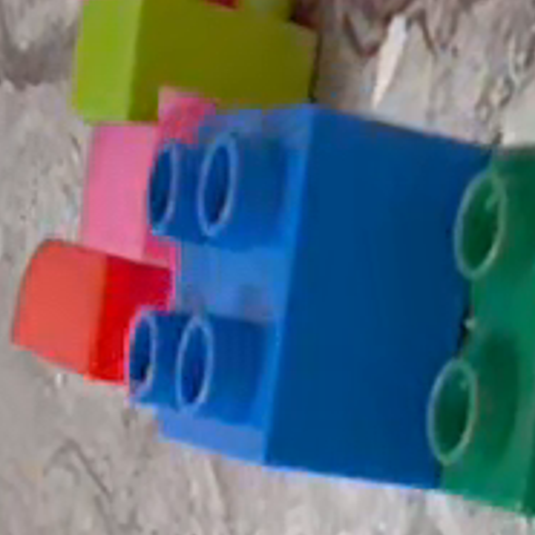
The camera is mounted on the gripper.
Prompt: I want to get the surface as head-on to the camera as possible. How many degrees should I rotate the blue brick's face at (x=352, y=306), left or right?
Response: Turn it 21 degrees left.

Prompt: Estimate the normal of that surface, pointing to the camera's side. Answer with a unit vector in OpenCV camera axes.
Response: (0.31, 0.10, -0.95)

